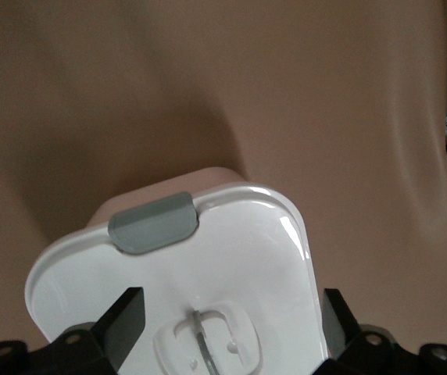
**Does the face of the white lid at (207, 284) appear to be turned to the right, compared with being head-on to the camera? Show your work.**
Normal (right, down, forward): (0.17, 0.38, -0.91)
Result: yes

